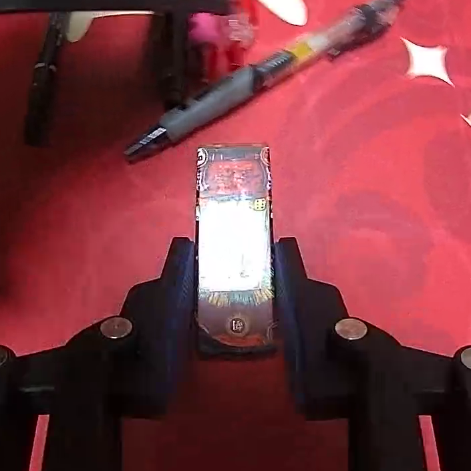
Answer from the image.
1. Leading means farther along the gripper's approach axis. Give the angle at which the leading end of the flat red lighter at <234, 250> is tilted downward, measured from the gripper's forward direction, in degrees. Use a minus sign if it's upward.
-48
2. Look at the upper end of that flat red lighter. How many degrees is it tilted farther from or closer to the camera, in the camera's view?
Farther from the camera by 14°
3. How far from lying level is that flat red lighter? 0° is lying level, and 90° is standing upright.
3°
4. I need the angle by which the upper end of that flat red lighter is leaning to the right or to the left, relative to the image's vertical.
0°
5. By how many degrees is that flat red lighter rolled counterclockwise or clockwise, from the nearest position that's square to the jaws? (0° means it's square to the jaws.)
0°
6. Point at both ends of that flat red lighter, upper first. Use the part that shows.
<234, 145> and <234, 355>
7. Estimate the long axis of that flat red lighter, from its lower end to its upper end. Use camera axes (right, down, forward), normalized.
[0.00, -0.97, 0.25]
